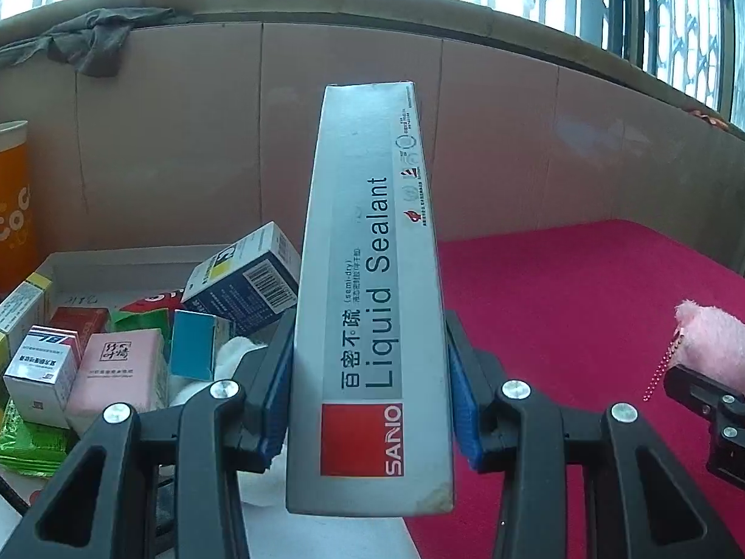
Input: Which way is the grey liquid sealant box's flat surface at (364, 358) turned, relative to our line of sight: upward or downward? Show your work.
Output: Normal (right, down, forward): x=-0.07, y=-0.47, z=-0.88
Result: Up
